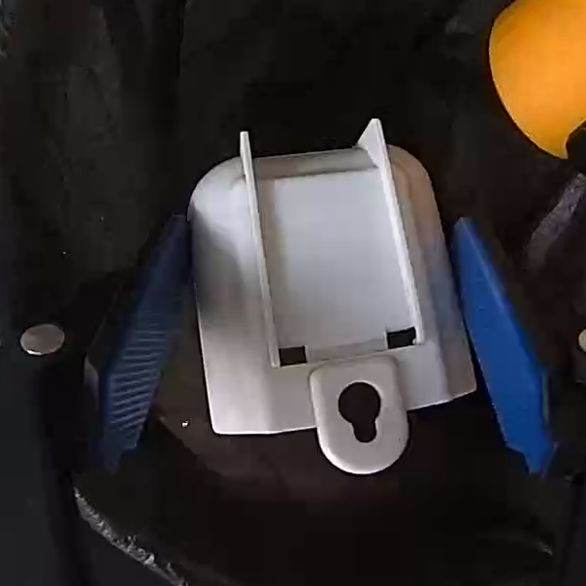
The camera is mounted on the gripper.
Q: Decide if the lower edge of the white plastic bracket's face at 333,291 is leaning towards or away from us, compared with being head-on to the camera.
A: towards
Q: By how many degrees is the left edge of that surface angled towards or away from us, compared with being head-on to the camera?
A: towards by 7 degrees
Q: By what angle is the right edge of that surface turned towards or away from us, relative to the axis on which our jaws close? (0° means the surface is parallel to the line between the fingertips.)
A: away by 5 degrees
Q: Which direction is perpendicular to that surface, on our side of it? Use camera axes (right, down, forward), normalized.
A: x=0.06, y=-0.17, z=-0.98
